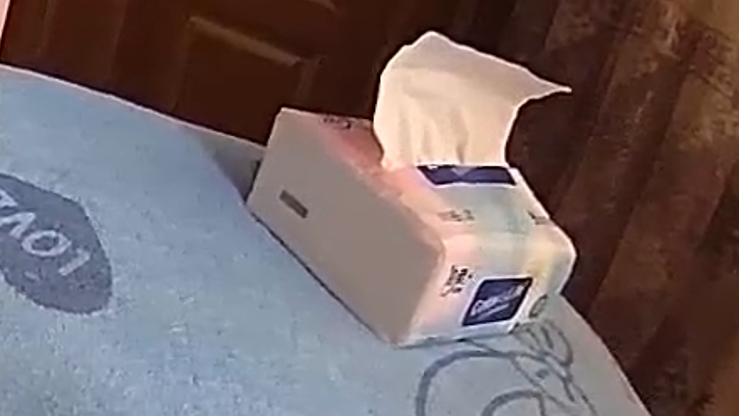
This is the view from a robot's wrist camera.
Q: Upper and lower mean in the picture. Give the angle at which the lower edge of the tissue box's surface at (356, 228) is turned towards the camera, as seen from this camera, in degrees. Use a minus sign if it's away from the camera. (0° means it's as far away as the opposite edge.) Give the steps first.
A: Normal (right, down, forward): (-0.56, -0.03, -0.83)
Result: 1
